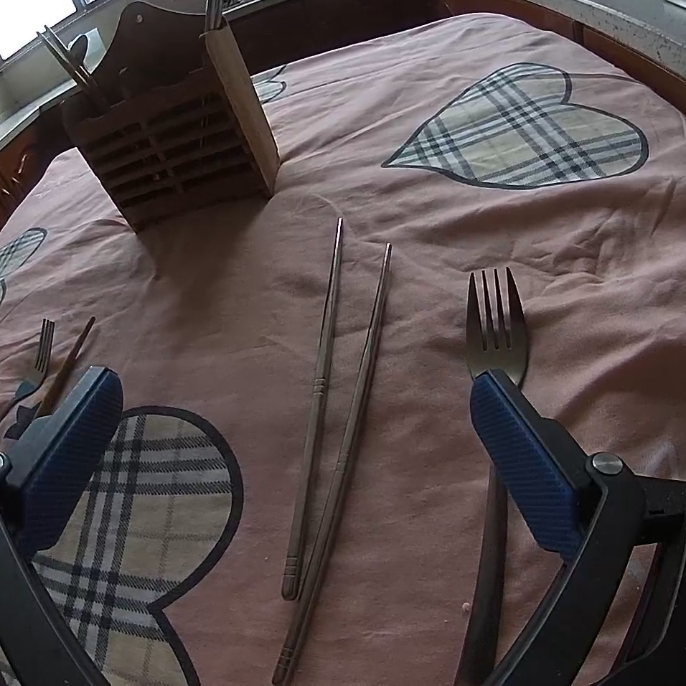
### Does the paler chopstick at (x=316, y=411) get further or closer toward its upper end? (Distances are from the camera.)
Further.

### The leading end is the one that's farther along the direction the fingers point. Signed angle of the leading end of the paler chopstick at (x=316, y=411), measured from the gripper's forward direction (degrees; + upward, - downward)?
26

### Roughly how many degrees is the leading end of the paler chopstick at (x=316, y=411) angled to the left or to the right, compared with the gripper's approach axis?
To the right by 10 deg.

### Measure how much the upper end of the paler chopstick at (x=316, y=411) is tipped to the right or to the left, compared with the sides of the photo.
To the right by 8 deg.

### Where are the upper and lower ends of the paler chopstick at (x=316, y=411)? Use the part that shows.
(x=340, y=217) and (x=286, y=600)

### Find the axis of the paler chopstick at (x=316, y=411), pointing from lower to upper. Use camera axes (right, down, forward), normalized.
[0.07, -0.80, 0.60]

